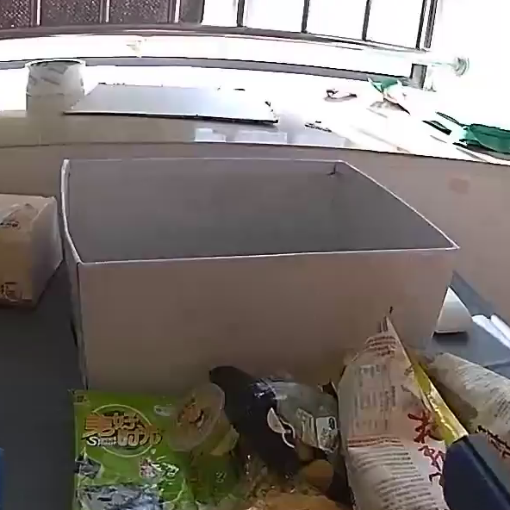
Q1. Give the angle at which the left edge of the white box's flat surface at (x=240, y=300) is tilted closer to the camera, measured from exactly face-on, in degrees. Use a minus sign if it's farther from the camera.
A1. 19

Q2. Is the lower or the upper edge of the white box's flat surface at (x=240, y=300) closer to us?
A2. upper

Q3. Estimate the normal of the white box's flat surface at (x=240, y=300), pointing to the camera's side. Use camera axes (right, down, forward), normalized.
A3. [0.30, 0.47, -0.83]

